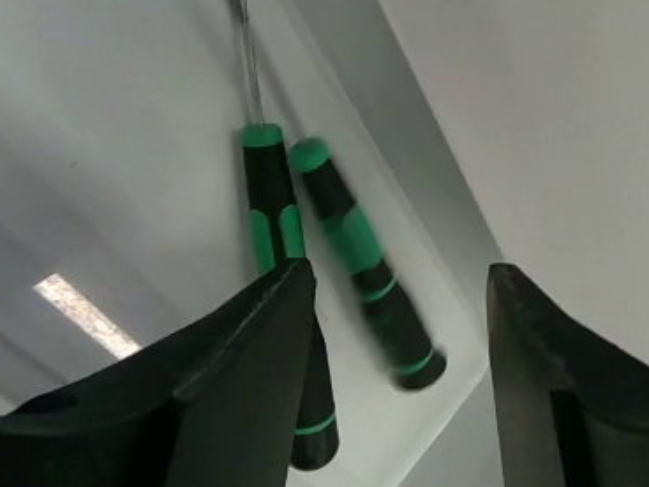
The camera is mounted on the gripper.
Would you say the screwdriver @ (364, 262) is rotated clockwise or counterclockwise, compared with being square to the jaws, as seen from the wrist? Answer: counterclockwise
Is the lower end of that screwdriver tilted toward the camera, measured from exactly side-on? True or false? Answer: false
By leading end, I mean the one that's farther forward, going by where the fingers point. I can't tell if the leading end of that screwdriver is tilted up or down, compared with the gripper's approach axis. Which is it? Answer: up
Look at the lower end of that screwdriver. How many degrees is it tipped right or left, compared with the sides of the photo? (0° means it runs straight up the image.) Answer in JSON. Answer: {"direction": "right", "degrees": 26}
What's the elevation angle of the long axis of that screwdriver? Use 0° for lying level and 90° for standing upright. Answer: 8°
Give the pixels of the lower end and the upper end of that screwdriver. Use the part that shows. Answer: (425, 387) and (303, 139)
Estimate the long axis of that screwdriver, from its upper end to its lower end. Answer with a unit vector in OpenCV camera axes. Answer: (0.41, 0.79, 0.46)
